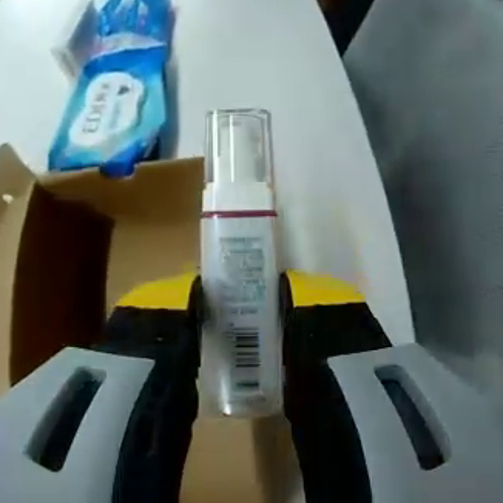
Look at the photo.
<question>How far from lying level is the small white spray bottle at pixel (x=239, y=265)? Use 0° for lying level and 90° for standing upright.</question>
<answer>12 degrees.</answer>
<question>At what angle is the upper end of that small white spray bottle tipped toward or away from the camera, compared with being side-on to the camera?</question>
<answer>Away by 2 degrees.</answer>
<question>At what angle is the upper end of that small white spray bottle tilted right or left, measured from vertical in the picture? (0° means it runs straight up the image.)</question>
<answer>Left by 2 degrees.</answer>
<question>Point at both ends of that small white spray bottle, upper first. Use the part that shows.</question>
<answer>(x=235, y=110) and (x=244, y=415)</answer>
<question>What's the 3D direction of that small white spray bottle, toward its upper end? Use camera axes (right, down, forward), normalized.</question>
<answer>[-0.04, -1.00, 0.07]</answer>
